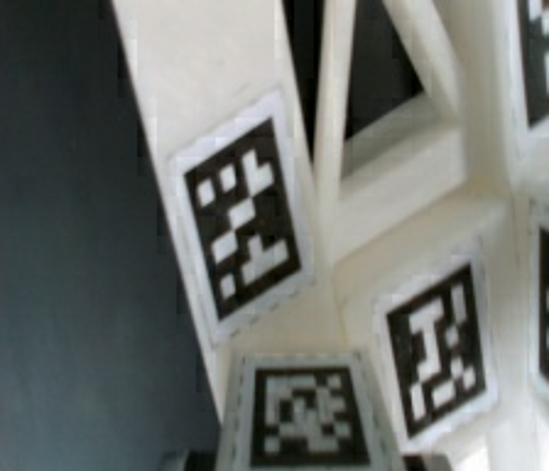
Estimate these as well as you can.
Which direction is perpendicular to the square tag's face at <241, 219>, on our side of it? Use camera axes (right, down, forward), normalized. (0.05, 0.27, -0.96)
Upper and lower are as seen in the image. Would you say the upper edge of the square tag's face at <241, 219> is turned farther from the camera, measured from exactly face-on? Nope.
